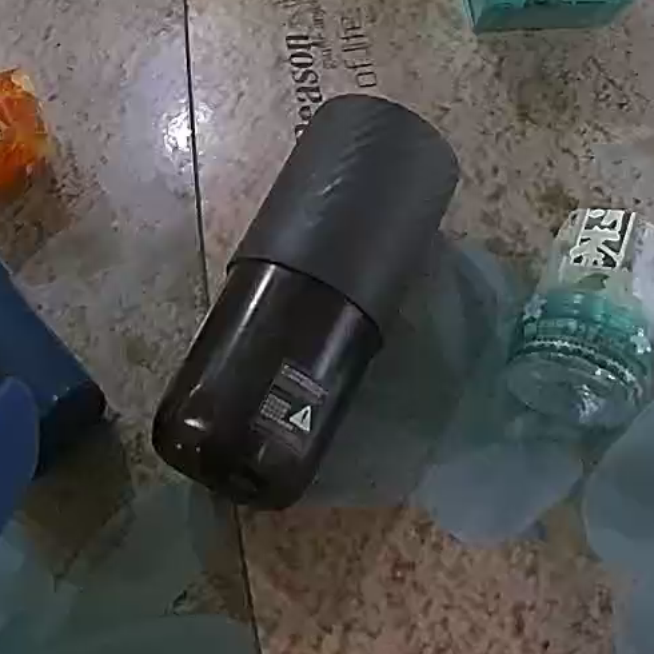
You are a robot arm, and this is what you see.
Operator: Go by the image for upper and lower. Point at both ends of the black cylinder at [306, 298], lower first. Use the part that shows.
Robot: [210, 488] and [402, 107]
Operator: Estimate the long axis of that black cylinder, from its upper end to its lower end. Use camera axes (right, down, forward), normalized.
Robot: (-0.41, 0.86, -0.31)
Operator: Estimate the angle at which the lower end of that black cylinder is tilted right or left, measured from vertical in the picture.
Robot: left by 27°
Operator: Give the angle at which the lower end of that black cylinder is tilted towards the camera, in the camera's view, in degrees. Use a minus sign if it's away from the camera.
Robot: 21
